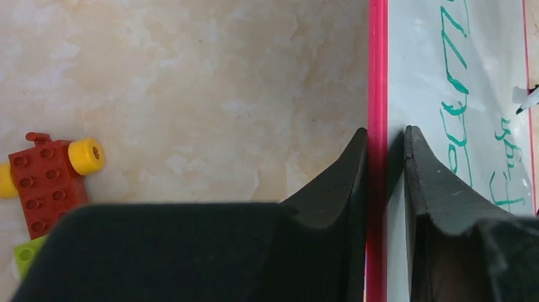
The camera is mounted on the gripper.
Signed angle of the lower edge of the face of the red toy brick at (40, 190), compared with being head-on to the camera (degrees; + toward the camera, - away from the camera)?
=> 1
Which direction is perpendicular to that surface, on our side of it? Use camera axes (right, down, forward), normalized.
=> (0.00, -0.07, -1.00)
